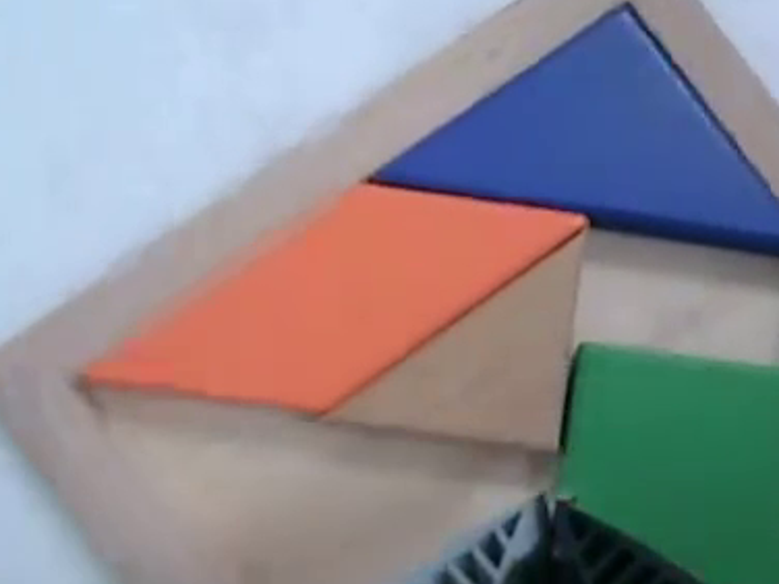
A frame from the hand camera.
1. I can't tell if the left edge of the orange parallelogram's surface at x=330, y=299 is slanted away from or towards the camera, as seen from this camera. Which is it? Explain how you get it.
Normal (right, down, forward): (-0.16, -0.18, -0.97)
Result: Away.
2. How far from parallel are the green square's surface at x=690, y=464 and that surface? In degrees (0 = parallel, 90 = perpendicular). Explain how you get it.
Normal (right, down, forward): (-0.15, -0.15, -0.98)
Other normal: (-0.16, -0.18, -0.97)
Result: 2 degrees.
